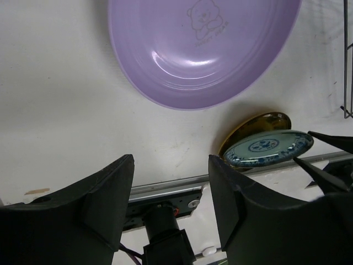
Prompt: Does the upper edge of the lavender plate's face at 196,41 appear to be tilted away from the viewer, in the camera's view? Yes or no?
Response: No

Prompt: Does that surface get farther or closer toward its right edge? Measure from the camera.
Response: Farther

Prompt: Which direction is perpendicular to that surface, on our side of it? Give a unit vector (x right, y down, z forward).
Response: x=0.34, y=0.61, z=-0.71

